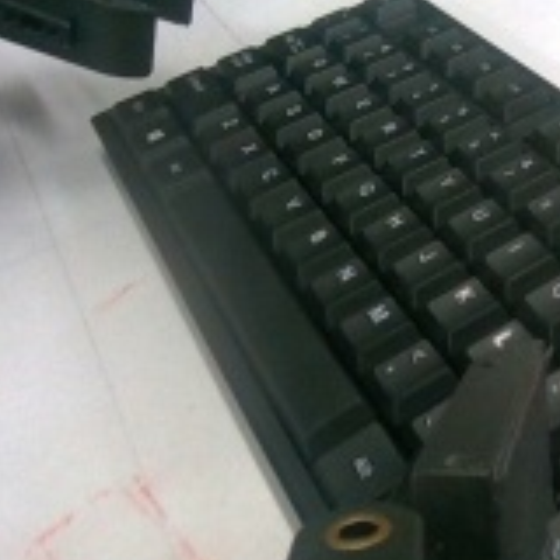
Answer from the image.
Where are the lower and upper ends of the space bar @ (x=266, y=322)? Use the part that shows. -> (x=343, y=446) and (x=183, y=188)
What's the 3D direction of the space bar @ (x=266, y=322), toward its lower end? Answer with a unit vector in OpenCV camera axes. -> x=0.31, y=0.51, z=-0.80
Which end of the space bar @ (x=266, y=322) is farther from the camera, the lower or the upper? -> upper
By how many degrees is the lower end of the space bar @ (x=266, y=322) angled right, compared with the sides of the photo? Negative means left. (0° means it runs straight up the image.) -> 32
